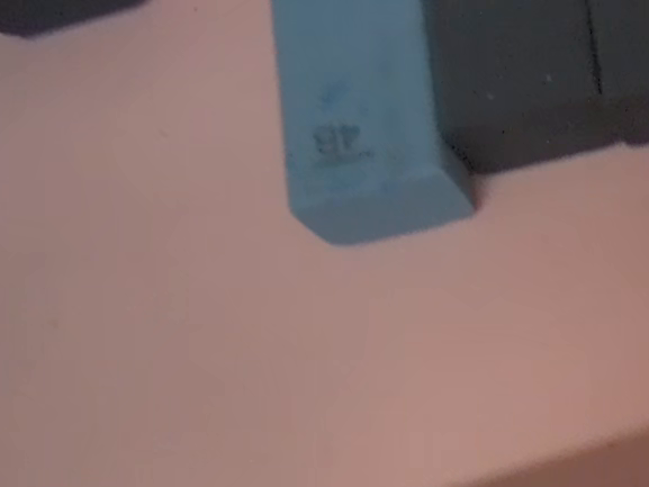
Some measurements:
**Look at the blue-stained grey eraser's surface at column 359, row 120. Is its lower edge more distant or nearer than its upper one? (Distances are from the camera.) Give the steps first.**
Normal (right, down, forward): x=-0.58, y=-0.47, z=-0.67
Result: nearer

